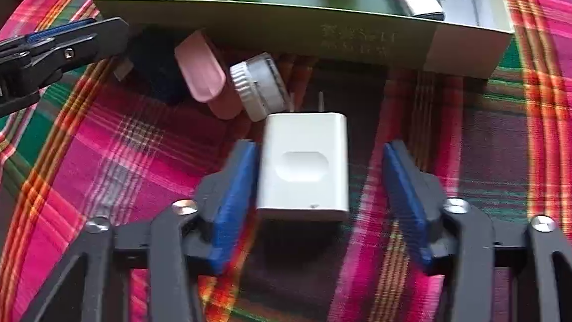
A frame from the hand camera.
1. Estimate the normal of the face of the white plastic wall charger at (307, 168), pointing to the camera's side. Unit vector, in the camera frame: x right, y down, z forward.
x=-0.17, y=-0.36, z=-0.92
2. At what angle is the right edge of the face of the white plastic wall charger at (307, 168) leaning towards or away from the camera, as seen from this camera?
Towards by 7 degrees.
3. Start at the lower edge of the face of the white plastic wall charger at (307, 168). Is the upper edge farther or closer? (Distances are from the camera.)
Farther.
